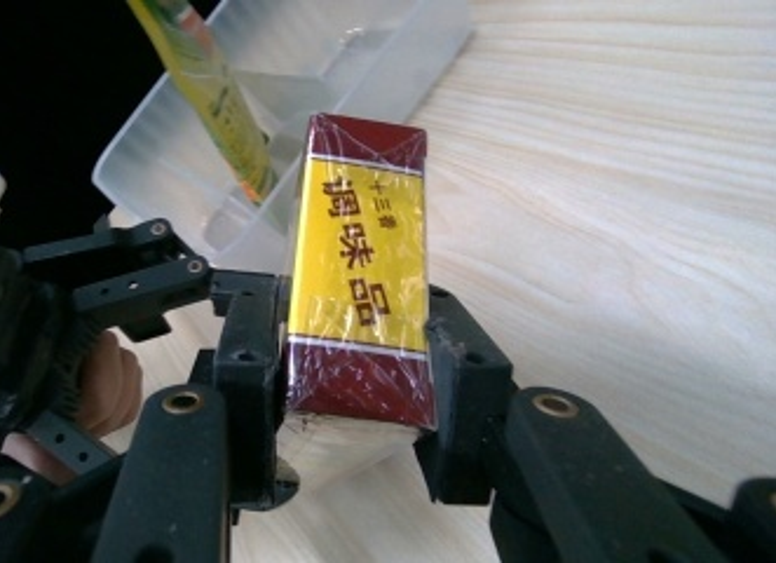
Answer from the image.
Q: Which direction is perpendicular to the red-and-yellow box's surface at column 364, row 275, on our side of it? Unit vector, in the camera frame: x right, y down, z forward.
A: [0.26, -0.44, -0.86]
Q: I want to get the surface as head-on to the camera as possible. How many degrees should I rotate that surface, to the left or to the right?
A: turn it 14 degrees left
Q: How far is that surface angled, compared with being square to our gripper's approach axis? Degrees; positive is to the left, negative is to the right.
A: -6
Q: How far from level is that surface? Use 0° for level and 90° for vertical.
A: 44 degrees
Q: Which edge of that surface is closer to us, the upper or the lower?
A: lower
